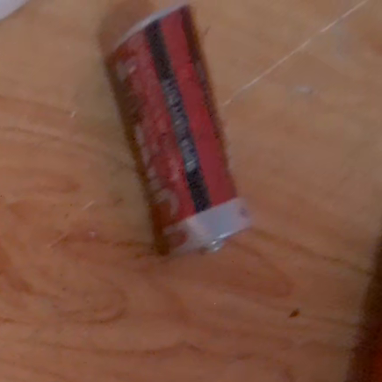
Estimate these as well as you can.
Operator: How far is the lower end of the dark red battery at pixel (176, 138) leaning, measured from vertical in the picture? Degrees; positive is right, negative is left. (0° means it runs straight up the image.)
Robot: 15
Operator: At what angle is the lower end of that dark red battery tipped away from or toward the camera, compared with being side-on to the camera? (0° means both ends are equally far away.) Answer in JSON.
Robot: {"direction": "toward", "degrees": 7}
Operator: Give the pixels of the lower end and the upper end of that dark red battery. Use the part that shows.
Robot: (206, 252) and (145, 18)
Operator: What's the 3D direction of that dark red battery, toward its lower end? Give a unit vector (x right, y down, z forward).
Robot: (0.33, 0.94, -0.07)
